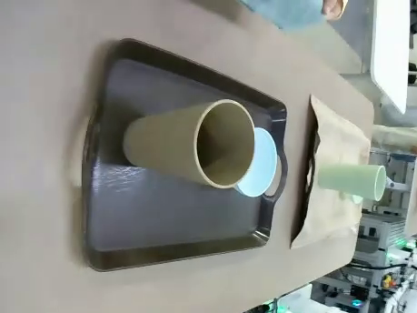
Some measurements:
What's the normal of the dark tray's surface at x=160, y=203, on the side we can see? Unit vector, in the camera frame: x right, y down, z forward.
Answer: [0.69, 0.07, -0.72]
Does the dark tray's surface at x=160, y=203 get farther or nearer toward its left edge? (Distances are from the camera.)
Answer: nearer
